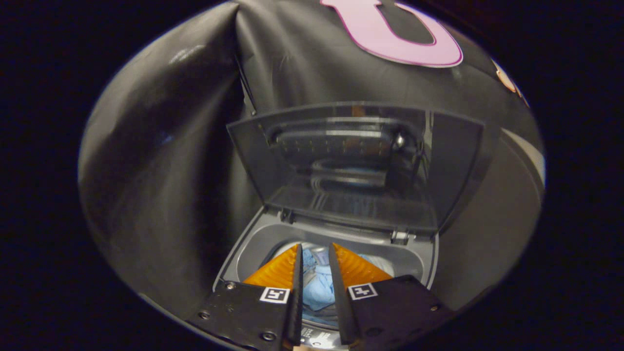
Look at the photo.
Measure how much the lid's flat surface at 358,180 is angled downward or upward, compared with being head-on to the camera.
down by 37°
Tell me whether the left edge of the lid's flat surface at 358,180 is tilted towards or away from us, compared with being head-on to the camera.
away
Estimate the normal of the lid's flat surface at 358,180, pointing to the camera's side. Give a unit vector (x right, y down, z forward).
(-0.36, 0.57, -0.74)
